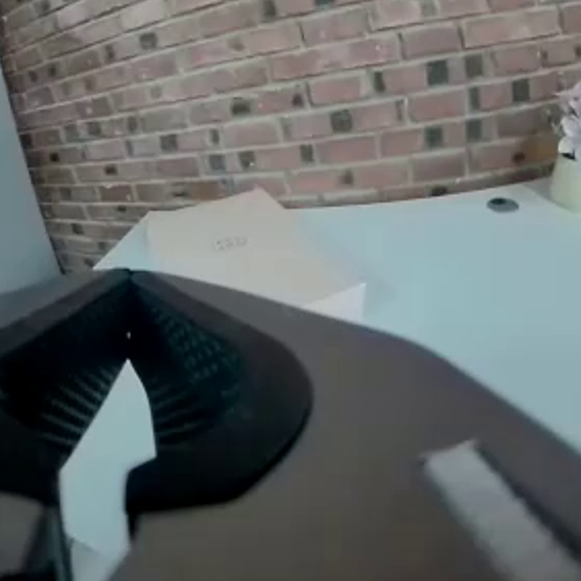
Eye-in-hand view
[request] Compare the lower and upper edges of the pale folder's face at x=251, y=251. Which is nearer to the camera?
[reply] lower
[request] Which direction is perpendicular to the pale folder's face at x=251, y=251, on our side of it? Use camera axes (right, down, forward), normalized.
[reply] (-0.06, -0.75, -0.66)
